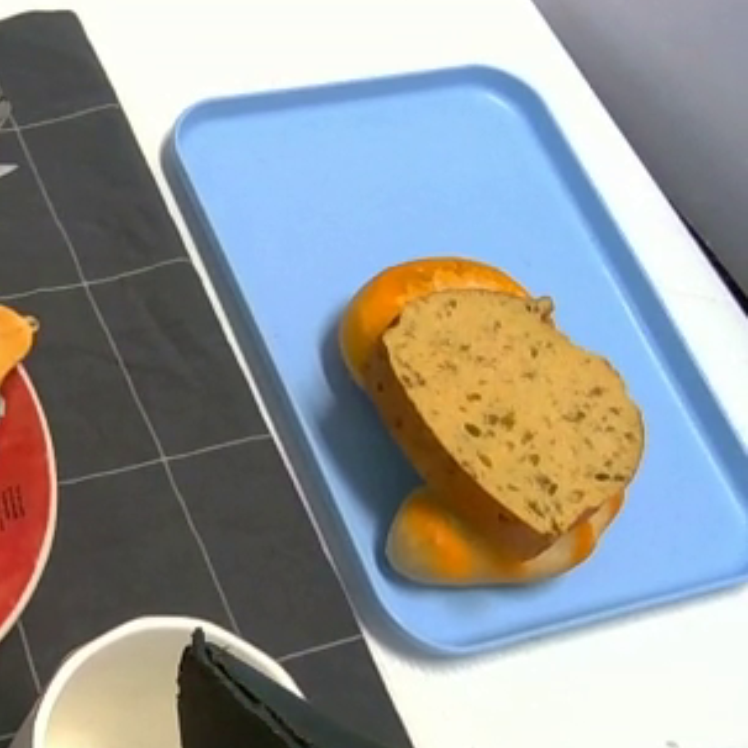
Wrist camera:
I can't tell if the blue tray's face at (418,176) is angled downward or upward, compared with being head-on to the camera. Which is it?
up
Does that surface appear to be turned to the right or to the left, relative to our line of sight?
right
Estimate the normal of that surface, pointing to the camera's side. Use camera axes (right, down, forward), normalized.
(0.47, -0.52, -0.72)
